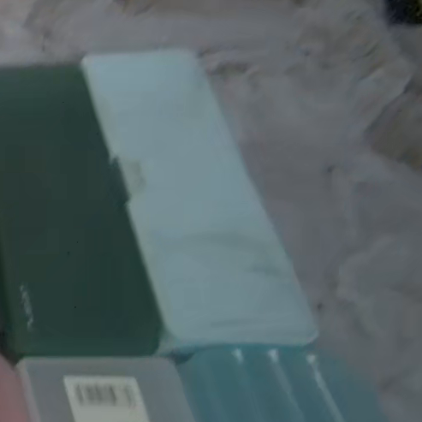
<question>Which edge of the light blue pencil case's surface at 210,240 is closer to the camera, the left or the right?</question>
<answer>left</answer>
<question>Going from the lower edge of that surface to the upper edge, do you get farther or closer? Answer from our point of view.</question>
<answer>farther</answer>
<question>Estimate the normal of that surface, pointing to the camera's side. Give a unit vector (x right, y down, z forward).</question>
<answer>(0.45, -0.49, -0.75)</answer>
